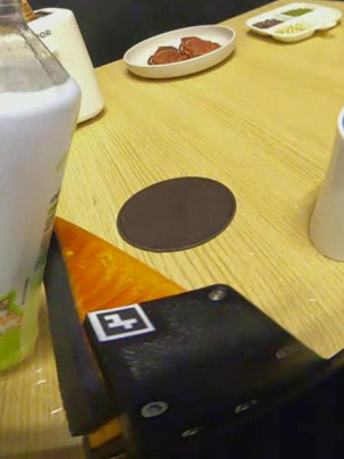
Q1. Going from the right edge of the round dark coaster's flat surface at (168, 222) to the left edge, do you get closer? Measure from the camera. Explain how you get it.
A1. Normal (right, down, forward): [-0.10, -0.63, -0.77]
Result: No.

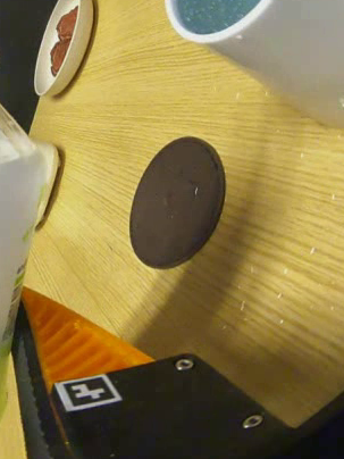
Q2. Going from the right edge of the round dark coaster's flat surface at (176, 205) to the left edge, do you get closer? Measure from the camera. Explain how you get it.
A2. Normal (right, down, forward): [-0.72, -0.19, -0.66]
Result: No.

